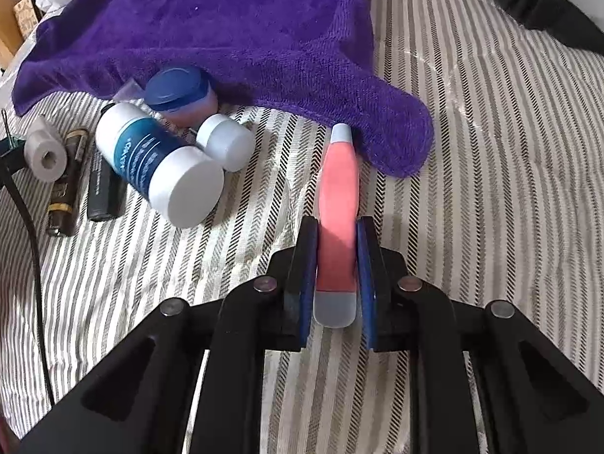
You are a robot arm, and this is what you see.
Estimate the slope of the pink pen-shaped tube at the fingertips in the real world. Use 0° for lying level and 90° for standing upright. 2 degrees
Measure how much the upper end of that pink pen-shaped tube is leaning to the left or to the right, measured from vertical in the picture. right by 2 degrees
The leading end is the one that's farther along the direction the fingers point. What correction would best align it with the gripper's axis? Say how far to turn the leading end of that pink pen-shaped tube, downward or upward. turn it down by 44 degrees
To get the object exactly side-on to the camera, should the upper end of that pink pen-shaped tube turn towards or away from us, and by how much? turn it towards us by 19 degrees
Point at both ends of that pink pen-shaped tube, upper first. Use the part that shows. (341, 123) and (334, 328)
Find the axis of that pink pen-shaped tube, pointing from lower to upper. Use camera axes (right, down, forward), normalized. [0.08, -0.96, 0.28]
